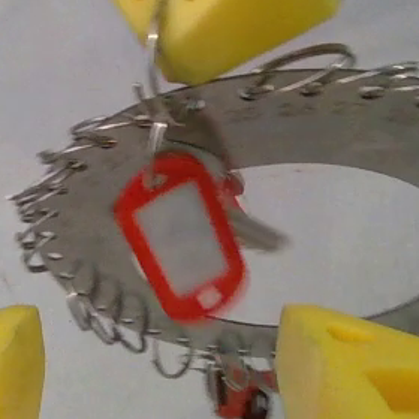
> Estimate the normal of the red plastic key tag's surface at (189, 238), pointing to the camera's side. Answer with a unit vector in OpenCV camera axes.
[0.10, 0.47, -0.88]
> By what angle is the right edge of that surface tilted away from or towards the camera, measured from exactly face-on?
Away by 5°.
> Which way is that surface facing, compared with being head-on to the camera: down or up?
Down.
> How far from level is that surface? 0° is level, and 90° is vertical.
64°.
